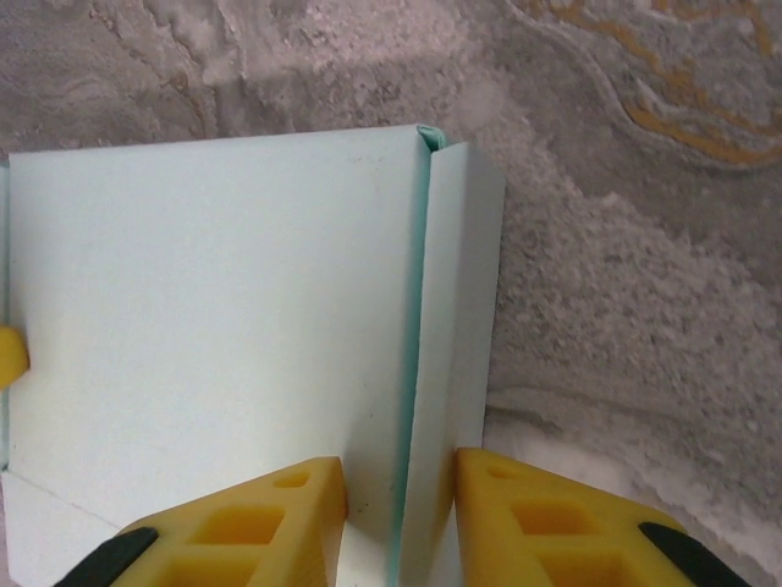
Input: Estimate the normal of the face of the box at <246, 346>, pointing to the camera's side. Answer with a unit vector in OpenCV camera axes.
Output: [-0.46, 0.04, -0.89]
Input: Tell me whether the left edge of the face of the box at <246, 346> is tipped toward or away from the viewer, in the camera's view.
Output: Away from the viewer
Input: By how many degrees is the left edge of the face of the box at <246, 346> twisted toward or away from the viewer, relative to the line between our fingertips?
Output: Away from the viewer by 27°
